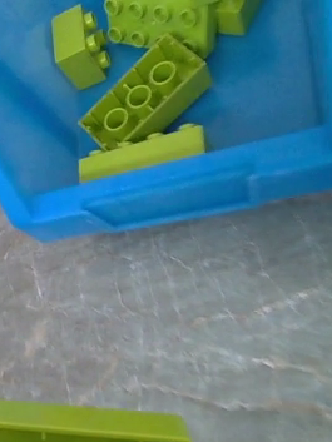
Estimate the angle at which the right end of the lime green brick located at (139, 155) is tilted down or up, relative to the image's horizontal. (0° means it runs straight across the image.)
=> 15 degrees up
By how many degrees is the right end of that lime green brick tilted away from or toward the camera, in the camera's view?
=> 15 degrees toward
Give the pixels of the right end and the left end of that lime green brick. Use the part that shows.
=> (205, 138) and (77, 171)
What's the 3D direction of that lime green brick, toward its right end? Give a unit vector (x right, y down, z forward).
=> [0.96, -0.17, -0.23]
